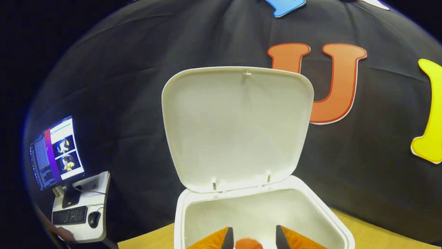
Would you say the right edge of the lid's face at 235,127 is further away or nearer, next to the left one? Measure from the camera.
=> further away
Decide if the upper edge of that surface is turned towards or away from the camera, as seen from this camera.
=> towards the camera
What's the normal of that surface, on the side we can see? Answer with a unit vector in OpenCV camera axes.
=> (0.11, 0.32, -0.94)
